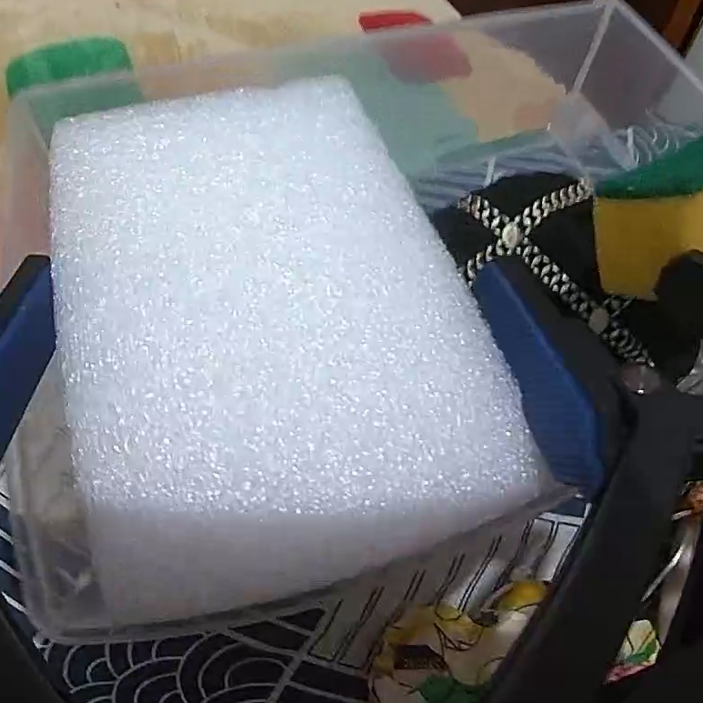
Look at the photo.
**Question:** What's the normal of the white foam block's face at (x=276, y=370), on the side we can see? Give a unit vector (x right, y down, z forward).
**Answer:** x=0.12, y=-0.38, z=-0.92

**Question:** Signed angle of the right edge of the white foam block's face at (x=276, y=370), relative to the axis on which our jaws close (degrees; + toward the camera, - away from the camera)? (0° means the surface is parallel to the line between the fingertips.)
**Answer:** 1

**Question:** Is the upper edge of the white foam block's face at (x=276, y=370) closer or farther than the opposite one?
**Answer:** farther

